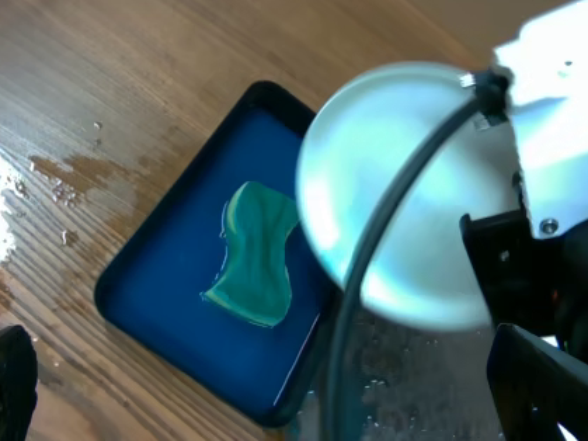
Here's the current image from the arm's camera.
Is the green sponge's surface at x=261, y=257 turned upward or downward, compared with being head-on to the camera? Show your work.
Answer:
Normal (right, down, forward): x=0.39, y=-0.28, z=-0.88
Result: Upward
